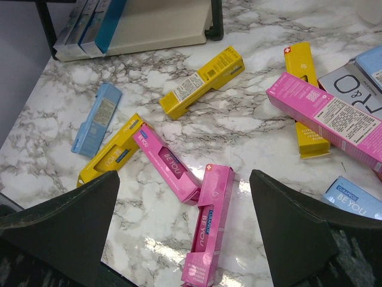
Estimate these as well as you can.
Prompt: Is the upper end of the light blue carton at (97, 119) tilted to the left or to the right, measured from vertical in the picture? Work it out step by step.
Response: Ends: upper (112, 84); lower (83, 155)
Result: To the right

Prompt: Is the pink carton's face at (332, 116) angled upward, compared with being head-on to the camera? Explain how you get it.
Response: Normal (right, down, forward): x=-0.51, y=-0.34, z=-0.79
Result: Yep

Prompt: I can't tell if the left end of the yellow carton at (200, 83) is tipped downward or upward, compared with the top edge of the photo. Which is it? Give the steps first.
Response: Ends: left (164, 111); right (239, 54)
Result: Downward

